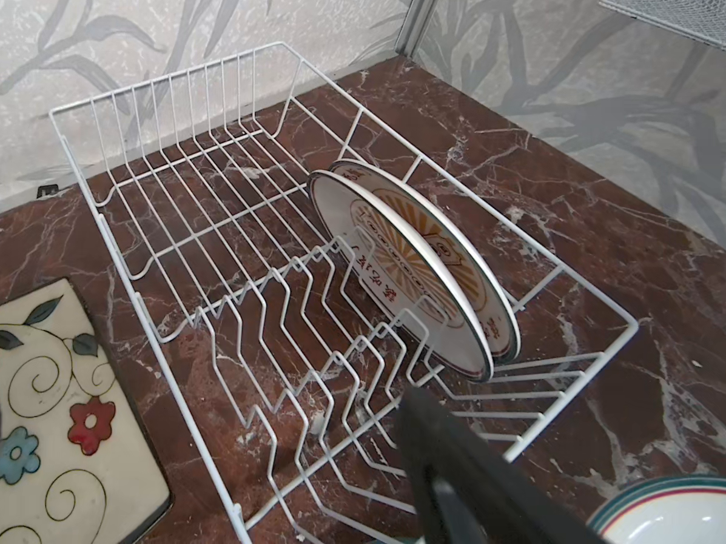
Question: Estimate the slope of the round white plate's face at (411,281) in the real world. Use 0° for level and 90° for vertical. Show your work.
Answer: Normal (right, down, forward): [-0.79, 0.57, -0.23]
Up: [0.32, -0.55, -0.77]
Result: 67°

